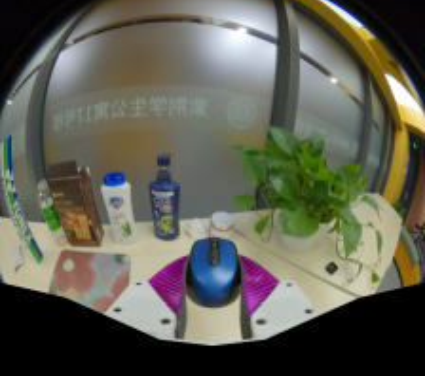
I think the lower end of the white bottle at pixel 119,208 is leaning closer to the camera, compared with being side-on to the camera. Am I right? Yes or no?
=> No.
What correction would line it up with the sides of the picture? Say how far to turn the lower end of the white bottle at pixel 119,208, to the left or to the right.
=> Turn it 12 degrees to the left.
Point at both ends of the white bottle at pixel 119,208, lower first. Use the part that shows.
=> 128,242 and 113,172
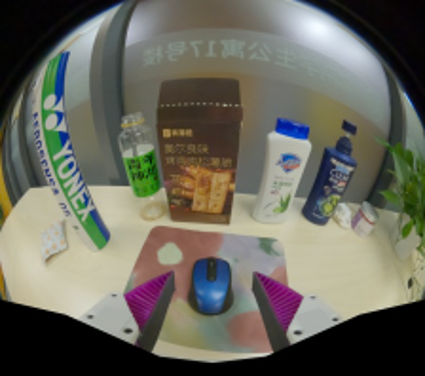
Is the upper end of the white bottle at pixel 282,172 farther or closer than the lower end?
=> Closer.
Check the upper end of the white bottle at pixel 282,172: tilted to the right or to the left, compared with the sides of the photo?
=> To the right.
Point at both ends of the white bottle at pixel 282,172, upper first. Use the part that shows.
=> 294,121 and 266,223
